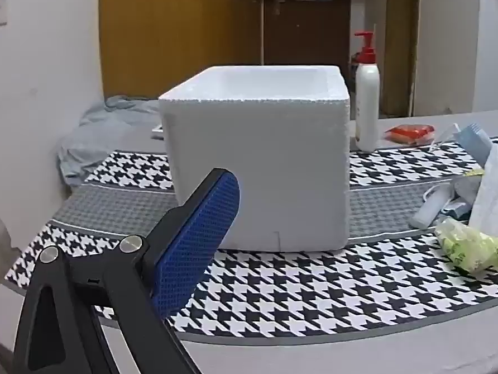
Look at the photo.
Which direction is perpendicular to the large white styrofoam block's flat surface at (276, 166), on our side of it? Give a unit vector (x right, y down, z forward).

[-0.17, 0.49, -0.86]

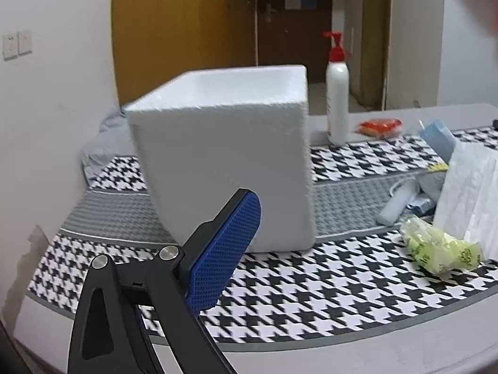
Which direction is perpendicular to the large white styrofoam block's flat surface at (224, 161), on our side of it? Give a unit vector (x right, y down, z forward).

[-0.15, 0.54, -0.83]

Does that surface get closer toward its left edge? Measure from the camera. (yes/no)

No

